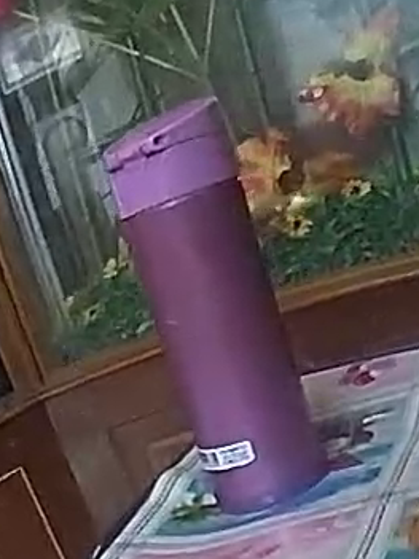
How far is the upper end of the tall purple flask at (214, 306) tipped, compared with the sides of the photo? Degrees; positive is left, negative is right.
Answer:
18
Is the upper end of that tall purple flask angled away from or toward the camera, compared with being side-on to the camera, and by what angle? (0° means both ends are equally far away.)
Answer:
7 degrees toward the camera
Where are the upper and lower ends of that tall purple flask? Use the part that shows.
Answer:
(154, 115) and (281, 500)
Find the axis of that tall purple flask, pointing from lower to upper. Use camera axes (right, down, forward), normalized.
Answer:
x=-0.34, y=-0.94, z=-0.09
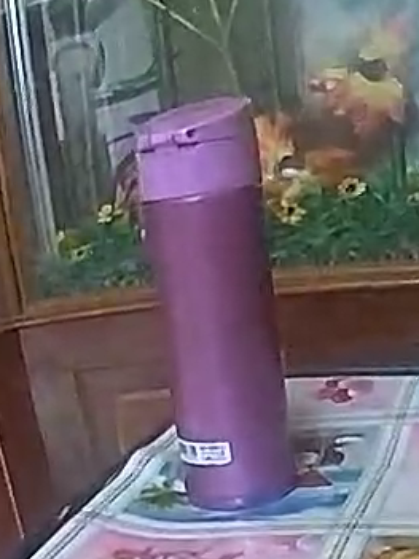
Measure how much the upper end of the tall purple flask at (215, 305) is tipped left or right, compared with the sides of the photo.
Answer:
7 degrees left
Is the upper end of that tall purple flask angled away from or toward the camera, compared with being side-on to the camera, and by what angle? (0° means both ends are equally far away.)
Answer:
10 degrees toward the camera
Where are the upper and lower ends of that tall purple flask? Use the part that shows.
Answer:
(191, 102) and (242, 510)
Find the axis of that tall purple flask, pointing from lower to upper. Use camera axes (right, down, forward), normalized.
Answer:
x=-0.14, y=-0.98, z=-0.13
